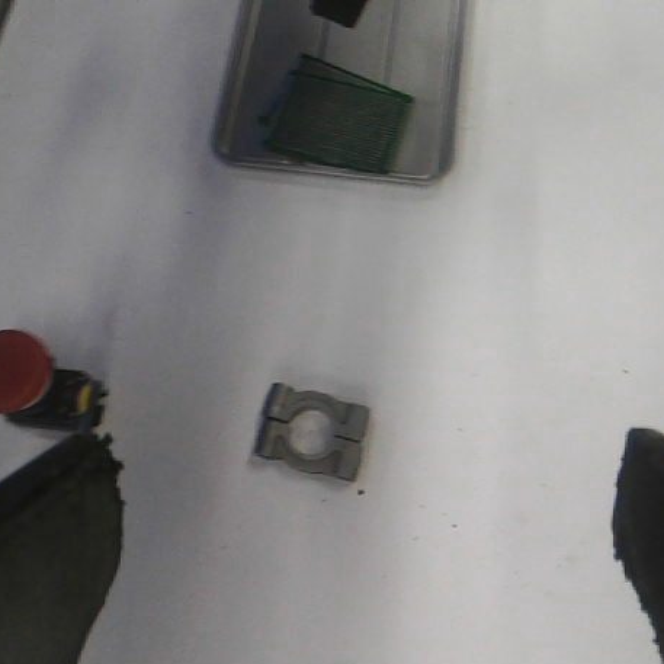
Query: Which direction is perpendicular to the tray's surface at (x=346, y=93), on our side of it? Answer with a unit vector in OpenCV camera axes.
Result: (-0.08, -0.37, -0.93)
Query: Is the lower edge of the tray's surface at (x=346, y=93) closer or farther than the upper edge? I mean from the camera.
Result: Closer
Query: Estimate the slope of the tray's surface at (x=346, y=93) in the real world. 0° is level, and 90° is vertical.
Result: 1°
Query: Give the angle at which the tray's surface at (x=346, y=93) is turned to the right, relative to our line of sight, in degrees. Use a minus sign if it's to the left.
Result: -4
